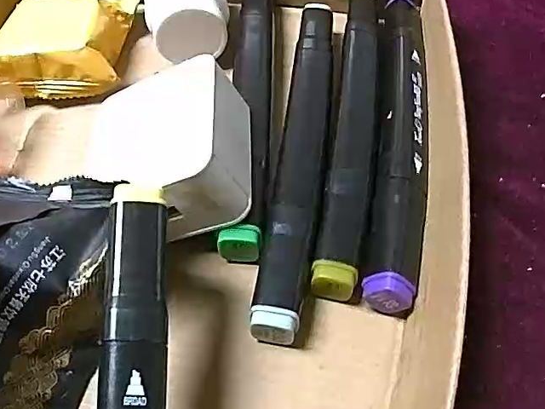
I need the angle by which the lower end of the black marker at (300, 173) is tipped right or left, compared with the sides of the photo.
8 deg left
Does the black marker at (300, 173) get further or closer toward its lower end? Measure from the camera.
closer
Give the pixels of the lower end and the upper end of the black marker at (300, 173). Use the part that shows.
(271, 343) and (317, 4)
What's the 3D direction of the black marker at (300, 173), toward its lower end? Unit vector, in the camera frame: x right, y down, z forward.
(-0.15, 0.80, -0.58)
